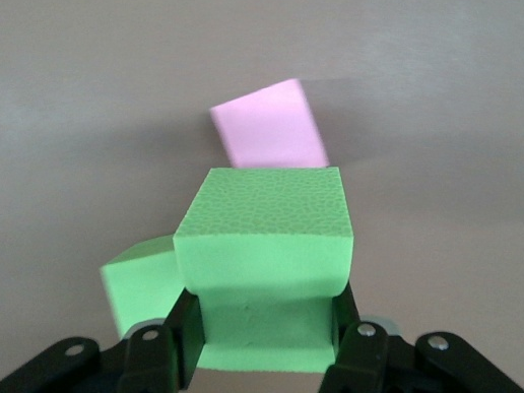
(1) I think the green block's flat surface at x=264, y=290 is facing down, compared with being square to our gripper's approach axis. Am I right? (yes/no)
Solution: Yes
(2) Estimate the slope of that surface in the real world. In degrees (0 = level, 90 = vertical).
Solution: 9°
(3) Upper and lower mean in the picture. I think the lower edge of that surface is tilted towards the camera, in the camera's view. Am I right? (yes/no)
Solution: No
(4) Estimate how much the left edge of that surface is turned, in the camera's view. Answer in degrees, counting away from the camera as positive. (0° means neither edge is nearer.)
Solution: 8
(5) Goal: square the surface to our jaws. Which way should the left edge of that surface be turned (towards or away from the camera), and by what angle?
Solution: Turn it 4° towards the camera
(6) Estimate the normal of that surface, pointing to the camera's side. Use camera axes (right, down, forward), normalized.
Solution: [-0.13, 0.39, -0.91]
